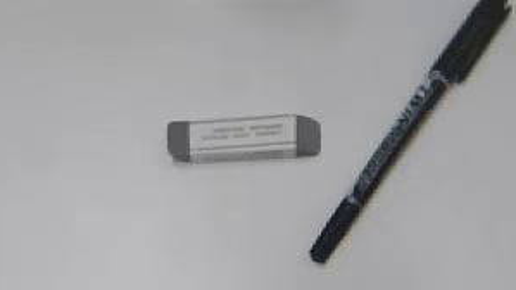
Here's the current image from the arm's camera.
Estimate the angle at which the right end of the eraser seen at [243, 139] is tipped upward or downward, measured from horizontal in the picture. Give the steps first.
Ends: right [320, 134]; left [167, 144]
Result: Up by 3°
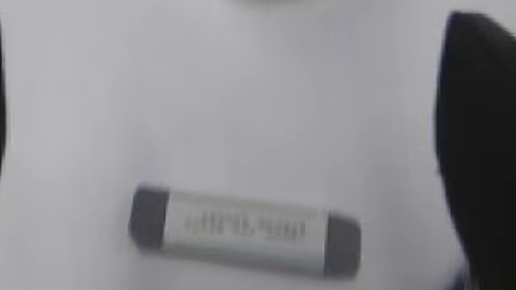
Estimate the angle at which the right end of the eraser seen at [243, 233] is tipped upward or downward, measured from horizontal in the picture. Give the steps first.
Ends: right [360, 248]; left [130, 218]
Result: Down by 8°
